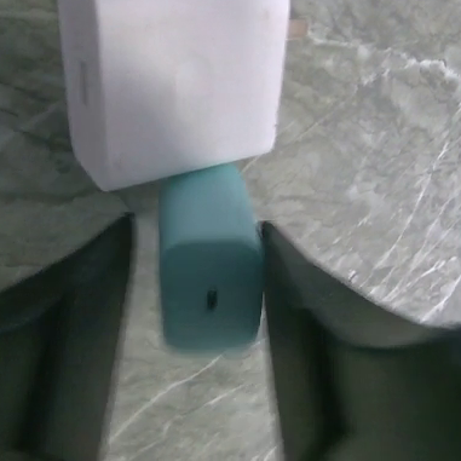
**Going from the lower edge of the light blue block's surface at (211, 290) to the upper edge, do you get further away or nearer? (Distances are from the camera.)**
nearer

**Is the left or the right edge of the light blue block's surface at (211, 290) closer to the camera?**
the left edge

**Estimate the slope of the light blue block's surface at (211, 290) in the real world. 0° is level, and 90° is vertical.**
22 degrees

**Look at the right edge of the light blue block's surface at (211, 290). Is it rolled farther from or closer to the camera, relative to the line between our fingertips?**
farther from the camera

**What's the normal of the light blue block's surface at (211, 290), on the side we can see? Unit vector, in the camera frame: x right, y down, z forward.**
x=0.22, y=0.48, z=-0.85

